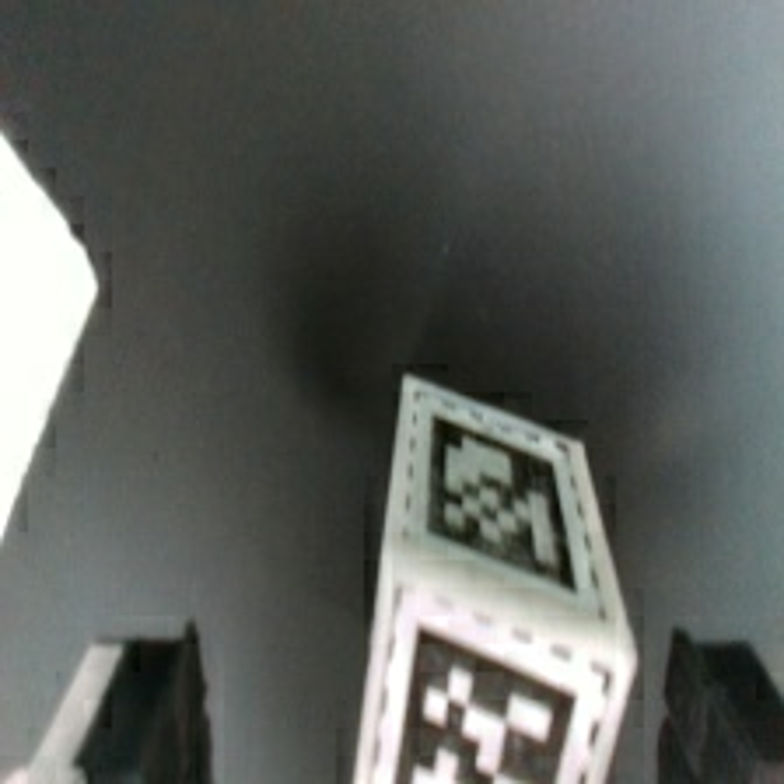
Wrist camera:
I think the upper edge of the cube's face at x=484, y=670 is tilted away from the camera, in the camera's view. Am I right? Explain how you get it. Normal (right, down, forward): (-0.12, 0.39, -0.91)
Result: no
